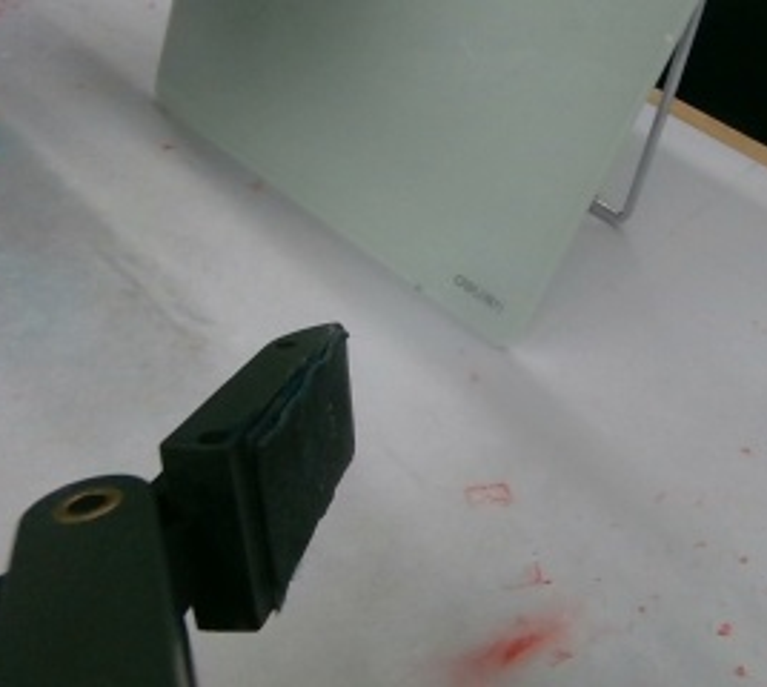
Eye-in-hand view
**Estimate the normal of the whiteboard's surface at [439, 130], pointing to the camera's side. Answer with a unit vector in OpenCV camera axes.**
x=-0.62, y=0.21, z=-0.75

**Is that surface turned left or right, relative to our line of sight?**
Left.

